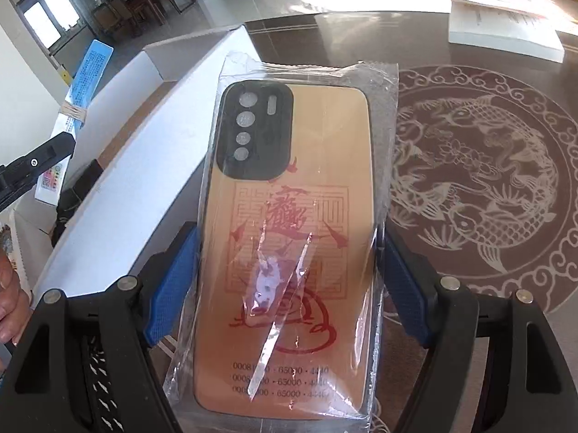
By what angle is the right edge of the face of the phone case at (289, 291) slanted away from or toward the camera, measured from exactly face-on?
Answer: 1 degree away
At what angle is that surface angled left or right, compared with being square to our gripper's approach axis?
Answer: 0 degrees
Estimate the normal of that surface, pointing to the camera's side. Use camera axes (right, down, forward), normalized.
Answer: (0.01, -0.17, -0.98)
